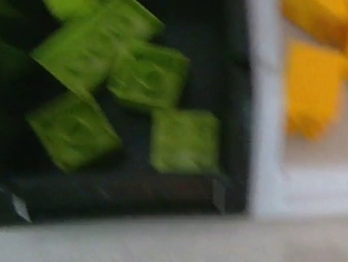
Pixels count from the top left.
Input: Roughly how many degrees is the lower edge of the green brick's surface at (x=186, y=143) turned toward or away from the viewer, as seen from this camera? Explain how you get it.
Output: Normal (right, down, forward): (-0.07, -0.33, -0.94)
Result: Toward by 18 degrees
